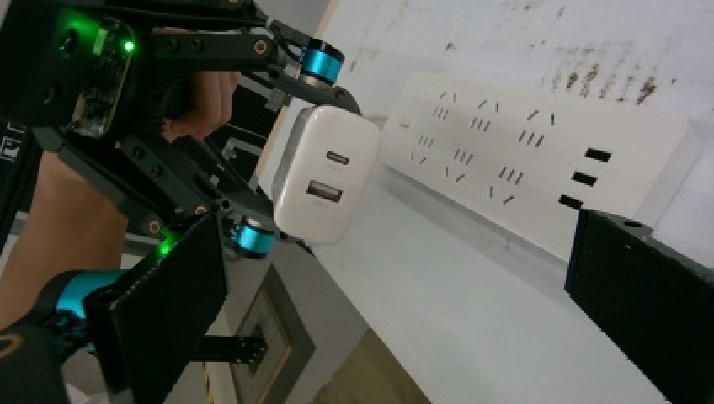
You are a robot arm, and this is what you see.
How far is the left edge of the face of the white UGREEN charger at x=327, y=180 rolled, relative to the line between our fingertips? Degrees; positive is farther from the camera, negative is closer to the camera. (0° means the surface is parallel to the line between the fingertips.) -9
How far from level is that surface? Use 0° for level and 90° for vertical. 67°.
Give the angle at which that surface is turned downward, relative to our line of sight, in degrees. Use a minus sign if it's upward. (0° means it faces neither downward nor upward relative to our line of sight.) 9
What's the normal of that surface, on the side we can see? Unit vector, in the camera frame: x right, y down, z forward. [0.16, 0.21, -0.96]
